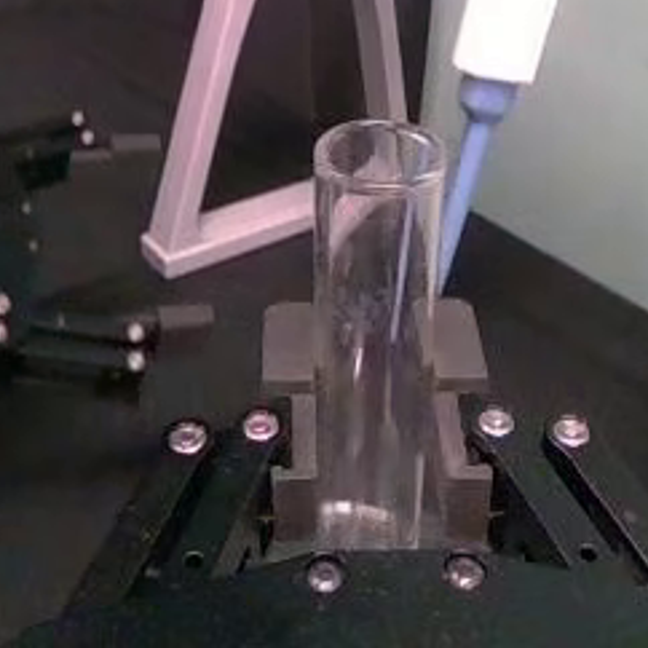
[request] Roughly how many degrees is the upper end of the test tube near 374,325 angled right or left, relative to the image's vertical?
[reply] 0 degrees
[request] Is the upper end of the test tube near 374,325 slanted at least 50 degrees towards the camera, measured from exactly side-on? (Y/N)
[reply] N
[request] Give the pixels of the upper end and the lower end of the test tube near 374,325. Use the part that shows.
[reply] 375,122 and 372,549
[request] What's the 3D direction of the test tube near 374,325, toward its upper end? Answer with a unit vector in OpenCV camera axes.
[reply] (0.00, -0.86, -0.51)
